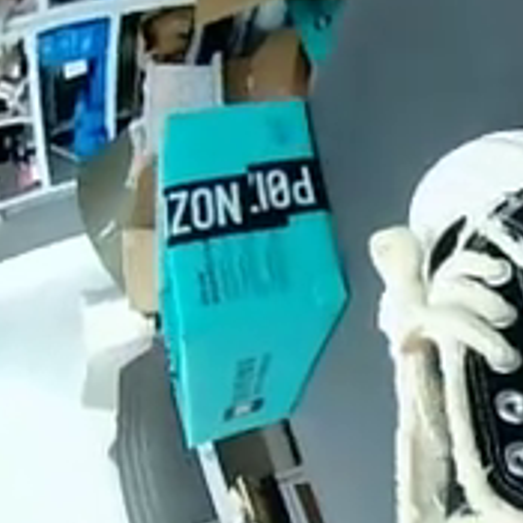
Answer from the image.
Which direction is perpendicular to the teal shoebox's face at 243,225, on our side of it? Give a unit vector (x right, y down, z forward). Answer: [0.12, -0.49, -0.87]
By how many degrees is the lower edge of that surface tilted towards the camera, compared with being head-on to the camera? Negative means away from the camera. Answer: 32
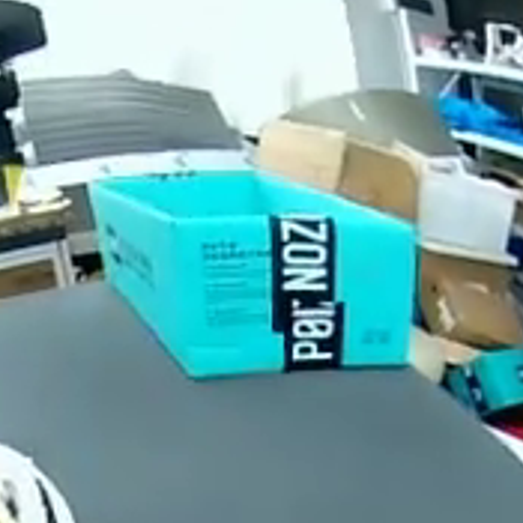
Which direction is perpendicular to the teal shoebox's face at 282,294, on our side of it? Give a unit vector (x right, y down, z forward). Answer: [0.40, 0.23, -0.89]
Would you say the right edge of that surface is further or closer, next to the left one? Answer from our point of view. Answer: further
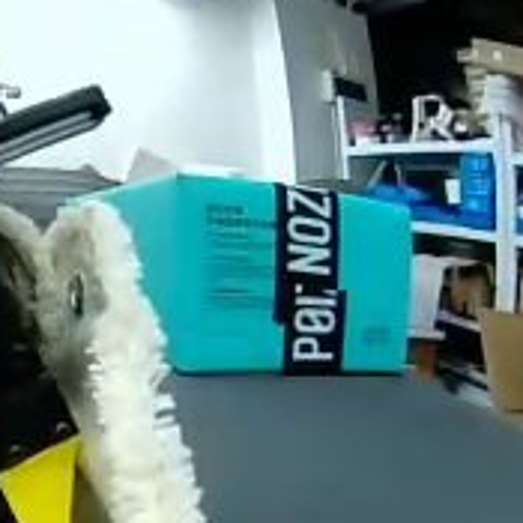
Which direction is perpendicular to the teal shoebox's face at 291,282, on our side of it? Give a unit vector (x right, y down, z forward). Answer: [0.50, 0.06, -0.86]
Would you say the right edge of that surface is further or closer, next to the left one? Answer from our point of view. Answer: further
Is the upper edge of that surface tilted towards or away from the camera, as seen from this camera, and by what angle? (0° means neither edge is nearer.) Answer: 6° towards the camera
